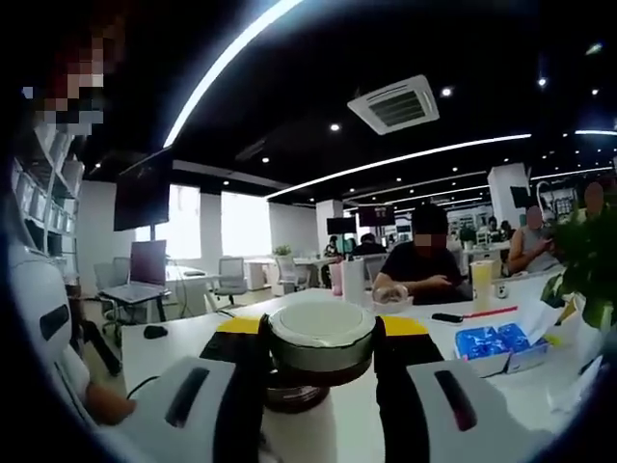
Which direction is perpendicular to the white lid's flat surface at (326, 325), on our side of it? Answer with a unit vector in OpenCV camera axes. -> [-0.01, -0.98, -0.21]
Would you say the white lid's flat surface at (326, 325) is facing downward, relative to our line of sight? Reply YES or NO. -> NO
